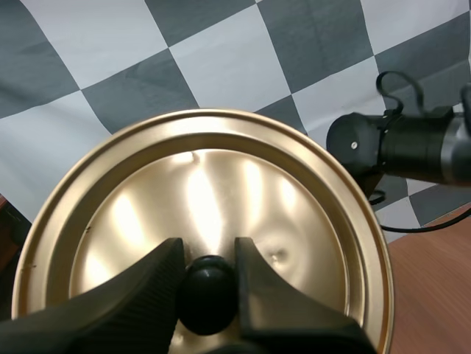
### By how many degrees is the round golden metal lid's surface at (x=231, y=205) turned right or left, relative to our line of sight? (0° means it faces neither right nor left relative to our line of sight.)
0°

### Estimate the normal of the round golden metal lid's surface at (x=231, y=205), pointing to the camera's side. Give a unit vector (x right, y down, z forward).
x=0.01, y=-0.13, z=-0.99

